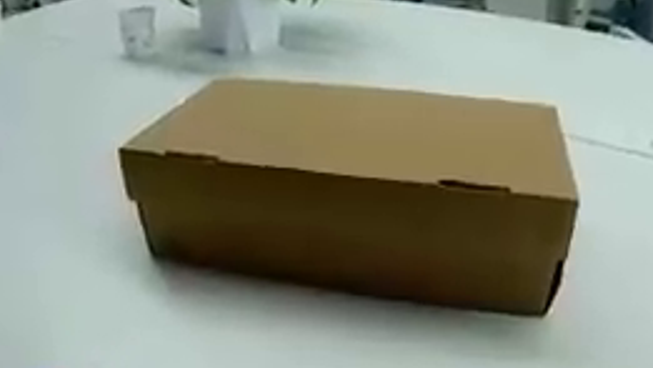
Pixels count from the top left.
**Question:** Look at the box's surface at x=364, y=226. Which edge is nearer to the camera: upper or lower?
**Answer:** The upper edge

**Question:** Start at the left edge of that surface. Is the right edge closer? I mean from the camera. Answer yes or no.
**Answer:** Yes

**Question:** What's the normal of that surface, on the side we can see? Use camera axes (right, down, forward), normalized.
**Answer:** x=-0.29, y=0.51, z=-0.81

